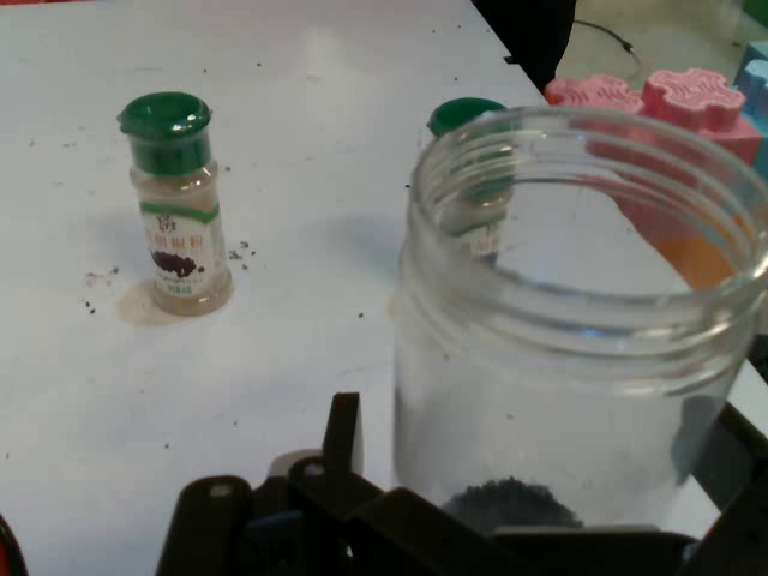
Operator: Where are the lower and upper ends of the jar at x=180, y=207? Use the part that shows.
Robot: x=199, y=314 and x=159, y=93
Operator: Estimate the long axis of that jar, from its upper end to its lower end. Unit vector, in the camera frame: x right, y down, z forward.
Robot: (-0.03, 0.78, 0.63)
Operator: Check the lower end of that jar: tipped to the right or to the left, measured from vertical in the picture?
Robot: right
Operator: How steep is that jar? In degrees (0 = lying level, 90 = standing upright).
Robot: 88°
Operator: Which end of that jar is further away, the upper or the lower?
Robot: lower
